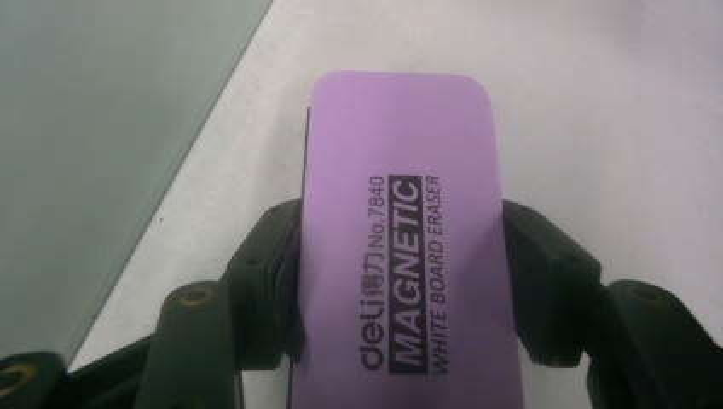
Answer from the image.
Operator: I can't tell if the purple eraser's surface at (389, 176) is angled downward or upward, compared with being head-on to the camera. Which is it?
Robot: up
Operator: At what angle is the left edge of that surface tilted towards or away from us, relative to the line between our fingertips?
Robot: towards by 2°
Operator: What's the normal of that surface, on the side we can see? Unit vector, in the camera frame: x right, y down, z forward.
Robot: x=0.04, y=-0.27, z=-0.96
